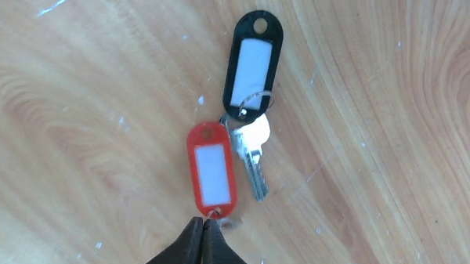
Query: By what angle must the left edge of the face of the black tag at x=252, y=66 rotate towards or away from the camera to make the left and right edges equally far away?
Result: Turn it away from the camera by 8 degrees
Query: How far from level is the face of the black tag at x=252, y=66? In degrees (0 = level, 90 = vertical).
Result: 4 degrees
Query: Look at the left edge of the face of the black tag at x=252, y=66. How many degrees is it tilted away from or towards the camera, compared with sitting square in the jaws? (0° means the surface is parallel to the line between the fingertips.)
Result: Towards by 2 degrees
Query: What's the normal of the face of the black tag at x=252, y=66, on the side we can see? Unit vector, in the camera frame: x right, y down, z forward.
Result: (0.09, 0.21, -0.97)
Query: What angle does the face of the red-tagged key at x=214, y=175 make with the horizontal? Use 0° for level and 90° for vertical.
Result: 6 degrees
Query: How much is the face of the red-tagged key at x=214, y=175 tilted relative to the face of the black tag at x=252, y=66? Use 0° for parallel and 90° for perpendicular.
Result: 2 degrees
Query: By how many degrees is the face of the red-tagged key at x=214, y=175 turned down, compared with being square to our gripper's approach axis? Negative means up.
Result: -29
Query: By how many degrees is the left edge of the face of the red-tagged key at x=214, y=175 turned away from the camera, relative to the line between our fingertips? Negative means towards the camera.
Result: -1
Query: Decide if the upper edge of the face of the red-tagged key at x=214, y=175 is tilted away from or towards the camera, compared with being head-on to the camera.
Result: Towards
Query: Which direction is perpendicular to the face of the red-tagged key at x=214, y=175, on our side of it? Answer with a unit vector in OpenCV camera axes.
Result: (0.08, 0.18, -0.98)
